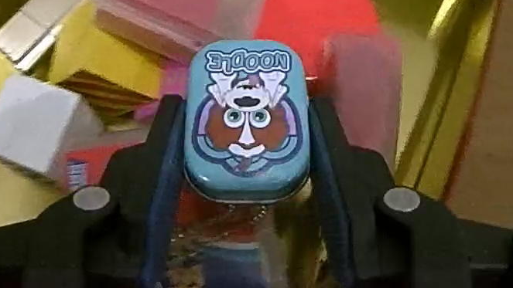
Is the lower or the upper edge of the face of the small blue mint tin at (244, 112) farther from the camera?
Upper.

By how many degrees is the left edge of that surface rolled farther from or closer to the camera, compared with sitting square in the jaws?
Farther by 2°.

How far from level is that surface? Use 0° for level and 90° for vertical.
4°.

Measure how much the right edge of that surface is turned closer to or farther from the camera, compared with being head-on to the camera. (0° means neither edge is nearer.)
Closer by 2°.

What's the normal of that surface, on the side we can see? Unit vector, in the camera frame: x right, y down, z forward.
(-0.02, -0.37, -0.93)

